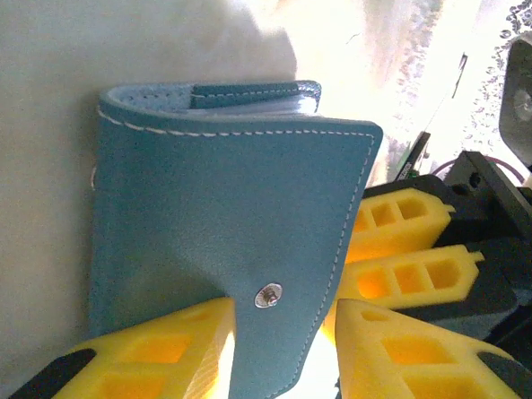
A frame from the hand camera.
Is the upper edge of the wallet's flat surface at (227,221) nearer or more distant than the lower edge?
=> Nearer
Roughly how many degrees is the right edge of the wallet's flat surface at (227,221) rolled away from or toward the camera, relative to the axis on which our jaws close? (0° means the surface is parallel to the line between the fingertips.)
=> 37 degrees away from the camera
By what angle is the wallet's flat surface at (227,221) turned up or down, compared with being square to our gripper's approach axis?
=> 5 degrees down
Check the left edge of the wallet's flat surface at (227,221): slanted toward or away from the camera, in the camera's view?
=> Toward the camera
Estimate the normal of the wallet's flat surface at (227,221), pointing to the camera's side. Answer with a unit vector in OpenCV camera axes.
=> (0.57, 0.44, -0.69)
